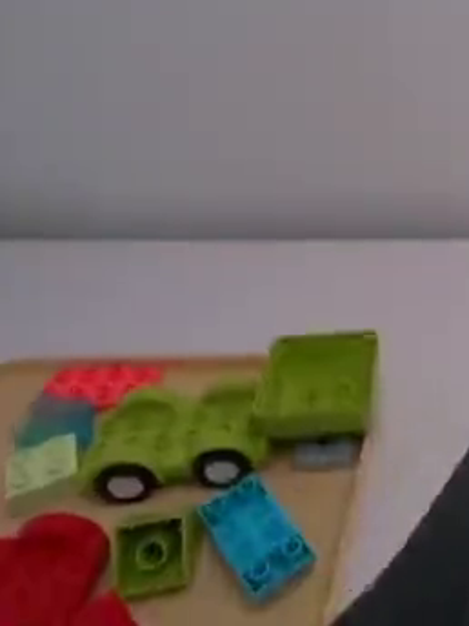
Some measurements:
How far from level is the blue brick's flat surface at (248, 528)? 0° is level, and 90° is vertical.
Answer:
3 degrees
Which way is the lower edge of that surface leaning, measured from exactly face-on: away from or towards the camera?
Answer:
towards
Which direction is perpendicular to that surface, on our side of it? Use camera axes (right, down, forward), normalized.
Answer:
x=-0.19, y=-0.76, z=-0.62
